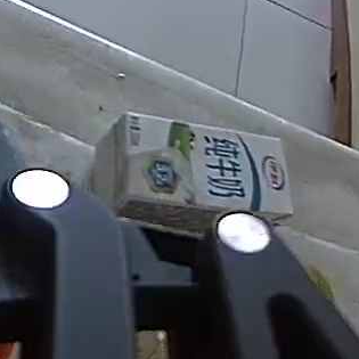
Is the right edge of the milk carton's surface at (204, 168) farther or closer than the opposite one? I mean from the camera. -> farther
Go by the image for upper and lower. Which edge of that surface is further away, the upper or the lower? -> upper
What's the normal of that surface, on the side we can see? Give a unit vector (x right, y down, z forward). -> [0.51, -0.45, -0.74]
